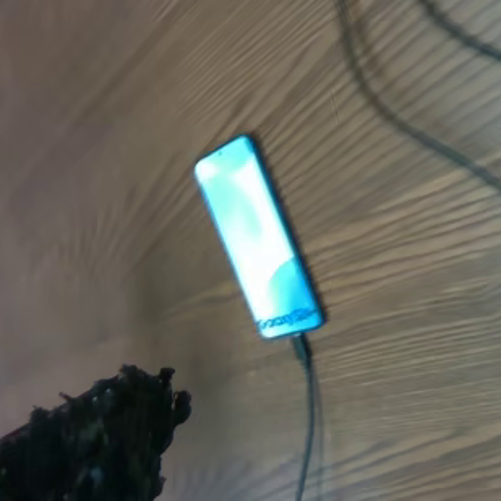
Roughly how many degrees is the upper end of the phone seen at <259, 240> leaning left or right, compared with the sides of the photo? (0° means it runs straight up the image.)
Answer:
22° left
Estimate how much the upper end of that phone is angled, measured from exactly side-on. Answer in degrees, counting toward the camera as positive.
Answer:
-1
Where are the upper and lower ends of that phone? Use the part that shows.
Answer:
<220, 142> and <297, 335>
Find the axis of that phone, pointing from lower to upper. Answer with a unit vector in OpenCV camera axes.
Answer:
[-0.36, -0.93, 0.00]
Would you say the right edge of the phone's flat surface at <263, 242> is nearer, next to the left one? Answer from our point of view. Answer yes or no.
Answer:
yes
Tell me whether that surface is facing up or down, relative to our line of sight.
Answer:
down
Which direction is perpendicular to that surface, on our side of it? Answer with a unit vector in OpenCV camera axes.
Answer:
[-0.74, 0.29, -0.61]
